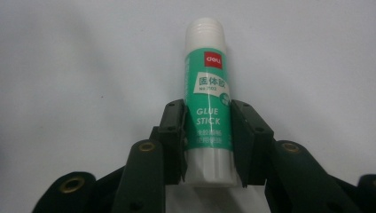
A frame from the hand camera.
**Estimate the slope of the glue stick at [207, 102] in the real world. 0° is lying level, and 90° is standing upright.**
0°.

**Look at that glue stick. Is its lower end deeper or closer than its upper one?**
Closer.

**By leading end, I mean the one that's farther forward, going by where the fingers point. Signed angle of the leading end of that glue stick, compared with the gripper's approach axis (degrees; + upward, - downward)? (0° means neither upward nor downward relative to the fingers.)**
46

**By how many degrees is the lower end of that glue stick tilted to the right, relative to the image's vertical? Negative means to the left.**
4

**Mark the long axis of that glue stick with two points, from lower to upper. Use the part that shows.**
[213, 186] and [200, 18]

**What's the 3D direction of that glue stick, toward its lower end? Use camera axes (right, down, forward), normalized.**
(0.02, 0.89, -0.45)

